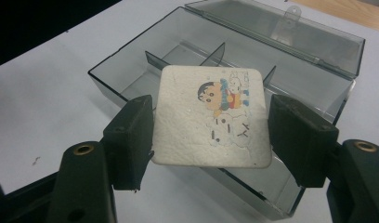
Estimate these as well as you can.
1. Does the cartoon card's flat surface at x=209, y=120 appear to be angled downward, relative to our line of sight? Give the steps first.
Normal (right, down, forward): (-0.05, -0.39, -0.92)
Result: no
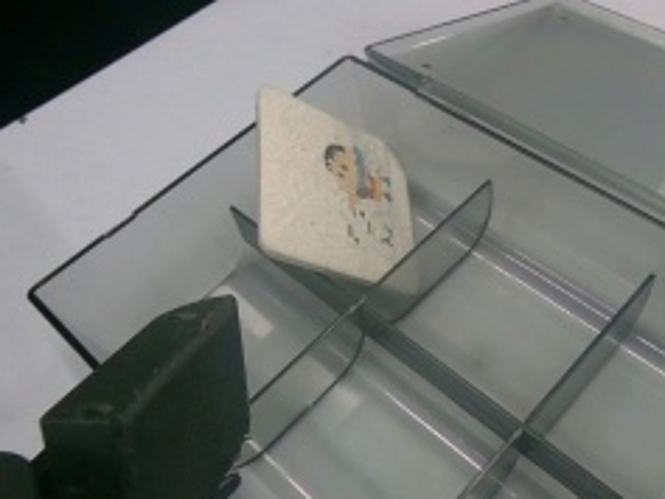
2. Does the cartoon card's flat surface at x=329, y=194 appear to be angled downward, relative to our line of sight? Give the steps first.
Normal (right, down, forward): (0.59, -0.42, -0.69)
Result: no
